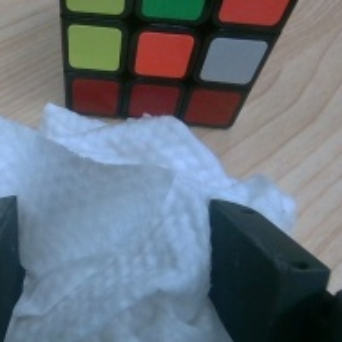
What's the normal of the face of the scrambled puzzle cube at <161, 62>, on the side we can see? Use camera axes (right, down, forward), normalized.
x=-0.01, y=0.83, z=-0.56

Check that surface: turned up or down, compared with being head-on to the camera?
down

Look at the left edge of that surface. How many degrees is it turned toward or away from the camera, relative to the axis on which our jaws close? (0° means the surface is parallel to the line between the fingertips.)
8° away from the camera

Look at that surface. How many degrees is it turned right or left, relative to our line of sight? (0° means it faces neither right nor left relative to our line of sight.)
1° left

